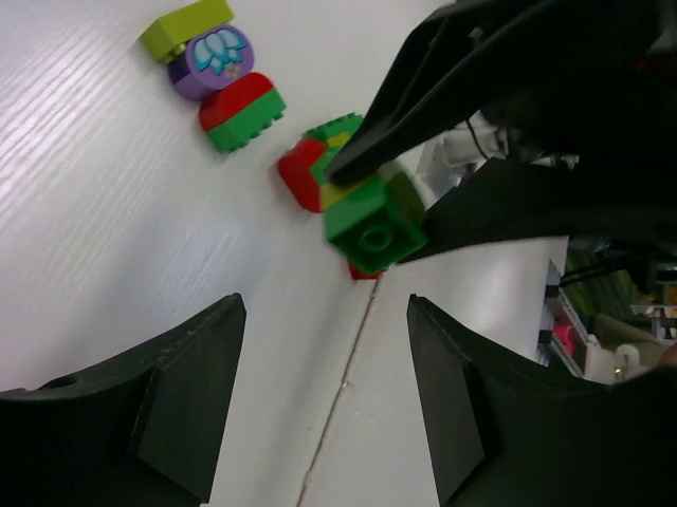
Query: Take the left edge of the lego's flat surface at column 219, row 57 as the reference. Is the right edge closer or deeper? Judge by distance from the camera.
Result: Deeper.
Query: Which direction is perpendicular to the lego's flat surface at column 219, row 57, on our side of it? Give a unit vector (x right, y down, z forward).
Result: x=0.71, y=-0.05, z=-0.70
